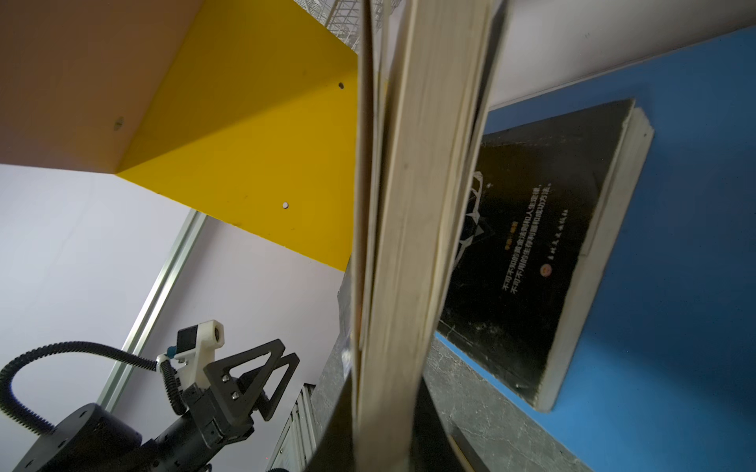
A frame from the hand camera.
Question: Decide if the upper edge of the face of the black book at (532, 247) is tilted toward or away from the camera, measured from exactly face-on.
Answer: Away.

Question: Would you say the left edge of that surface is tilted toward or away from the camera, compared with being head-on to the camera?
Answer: Away.

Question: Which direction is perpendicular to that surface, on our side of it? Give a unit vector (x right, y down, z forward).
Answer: x=-0.87, y=-0.30, z=-0.40

